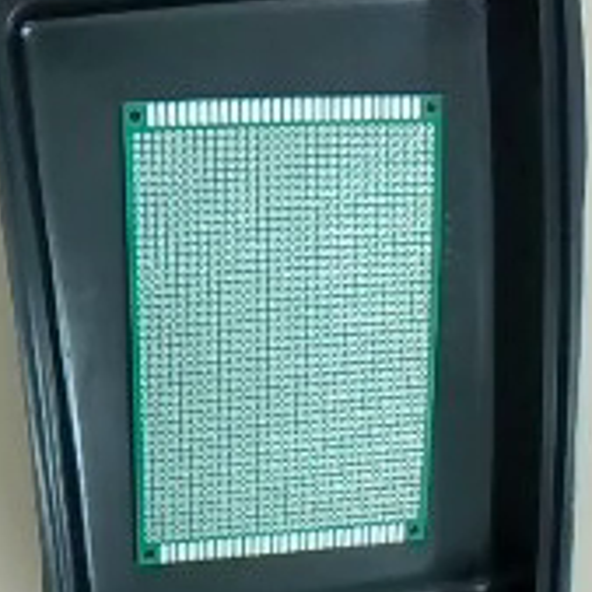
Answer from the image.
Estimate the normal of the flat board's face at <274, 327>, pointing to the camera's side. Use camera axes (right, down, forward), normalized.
x=0.26, y=0.24, z=-0.93
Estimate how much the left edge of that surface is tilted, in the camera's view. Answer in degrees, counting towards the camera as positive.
15
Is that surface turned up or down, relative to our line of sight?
Down
